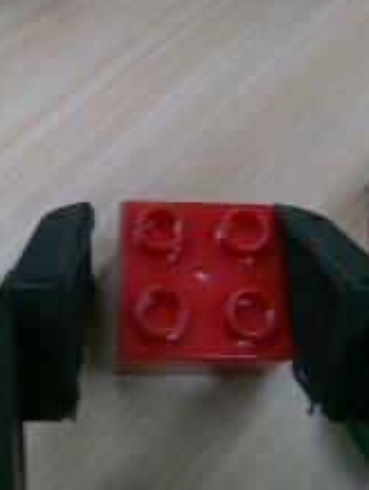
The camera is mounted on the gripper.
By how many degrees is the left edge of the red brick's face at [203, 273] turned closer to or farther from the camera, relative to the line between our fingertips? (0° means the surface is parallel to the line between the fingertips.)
Closer by 7 degrees
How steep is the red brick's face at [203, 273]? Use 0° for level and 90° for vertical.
5 degrees
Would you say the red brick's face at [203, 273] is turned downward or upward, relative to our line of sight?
Up
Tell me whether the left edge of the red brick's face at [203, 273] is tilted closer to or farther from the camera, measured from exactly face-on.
Closer
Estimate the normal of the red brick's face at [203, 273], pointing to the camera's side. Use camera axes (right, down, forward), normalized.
(0.20, -0.43, -0.88)
